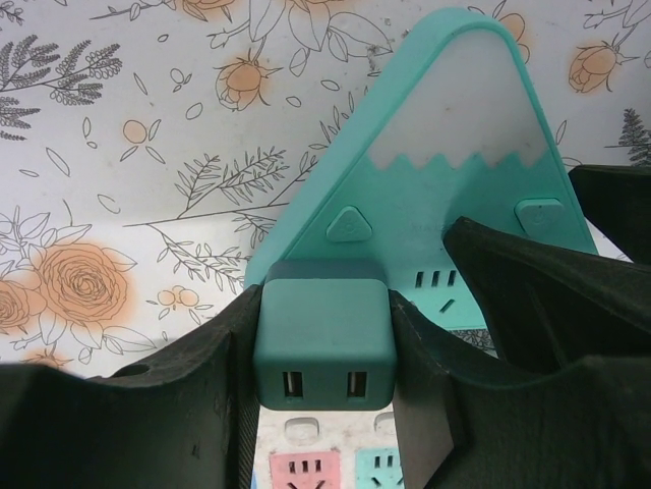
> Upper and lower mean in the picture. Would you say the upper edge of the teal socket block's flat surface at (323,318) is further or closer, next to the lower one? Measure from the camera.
further
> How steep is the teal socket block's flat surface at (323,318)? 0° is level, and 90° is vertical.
74 deg
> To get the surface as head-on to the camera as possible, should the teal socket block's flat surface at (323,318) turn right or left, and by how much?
turn it 1 deg right
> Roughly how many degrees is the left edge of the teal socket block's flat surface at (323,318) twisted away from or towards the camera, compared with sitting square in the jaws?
0 deg
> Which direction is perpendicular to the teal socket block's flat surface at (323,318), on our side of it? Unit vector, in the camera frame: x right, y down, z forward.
(-0.01, -0.78, -0.62)
